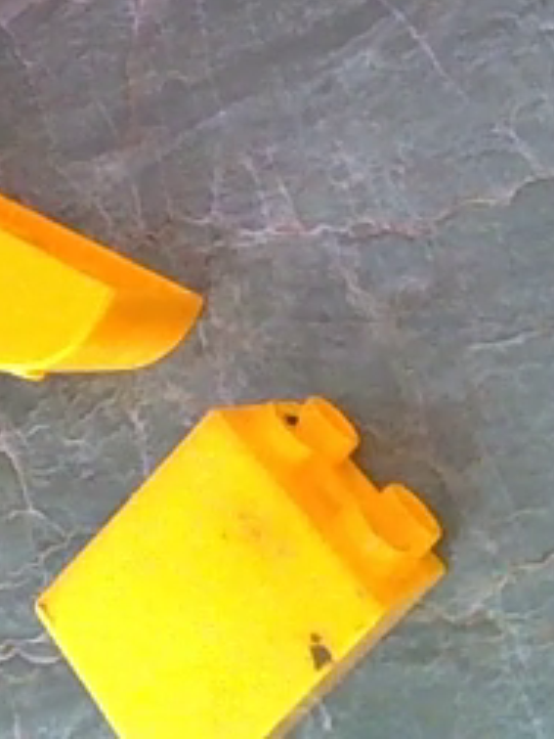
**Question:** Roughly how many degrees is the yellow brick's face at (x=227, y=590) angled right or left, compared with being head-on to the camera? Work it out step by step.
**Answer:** Normal (right, down, forward): x=-0.36, y=0.01, z=-0.93
Result: 24° left

